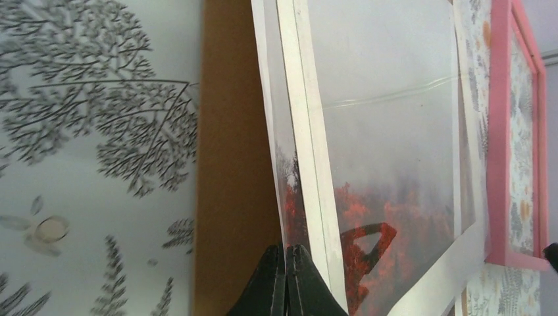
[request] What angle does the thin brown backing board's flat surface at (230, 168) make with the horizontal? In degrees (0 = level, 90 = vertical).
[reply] 3°
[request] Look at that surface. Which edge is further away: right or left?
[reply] The right edge
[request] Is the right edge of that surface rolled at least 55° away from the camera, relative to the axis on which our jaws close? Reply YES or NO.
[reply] NO
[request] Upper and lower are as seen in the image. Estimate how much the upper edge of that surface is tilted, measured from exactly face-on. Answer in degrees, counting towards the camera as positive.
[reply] -1
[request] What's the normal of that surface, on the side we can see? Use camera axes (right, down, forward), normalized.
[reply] (0.60, -0.05, -0.80)
